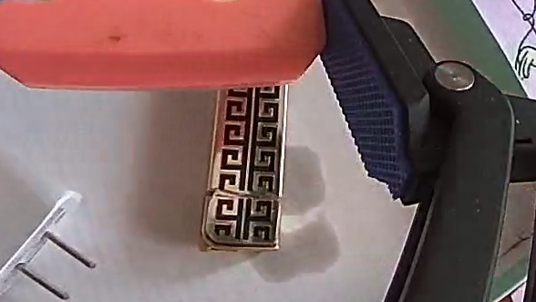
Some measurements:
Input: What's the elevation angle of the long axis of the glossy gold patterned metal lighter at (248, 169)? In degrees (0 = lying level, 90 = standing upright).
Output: 1°.
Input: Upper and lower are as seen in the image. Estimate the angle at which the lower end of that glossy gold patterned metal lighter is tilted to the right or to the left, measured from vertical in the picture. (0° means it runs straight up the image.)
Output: 6° left.
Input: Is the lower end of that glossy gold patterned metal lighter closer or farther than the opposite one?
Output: Closer.
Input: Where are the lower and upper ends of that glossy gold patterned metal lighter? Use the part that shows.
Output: (238, 251) and (257, 85)
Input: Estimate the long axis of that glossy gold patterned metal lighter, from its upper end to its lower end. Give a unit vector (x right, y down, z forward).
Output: (-0.06, 0.98, -0.18)
